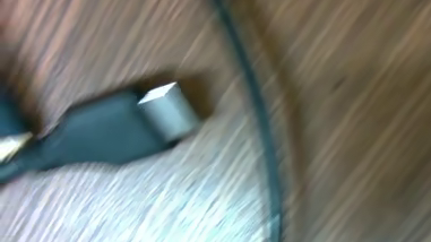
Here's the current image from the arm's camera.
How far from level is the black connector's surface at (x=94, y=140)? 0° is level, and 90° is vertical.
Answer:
13 degrees
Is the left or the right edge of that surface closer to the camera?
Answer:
right
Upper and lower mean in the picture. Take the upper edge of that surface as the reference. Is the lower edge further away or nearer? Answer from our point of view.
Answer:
further away
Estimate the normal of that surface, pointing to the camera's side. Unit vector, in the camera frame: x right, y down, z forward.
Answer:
x=-0.31, y=0.32, z=-0.89
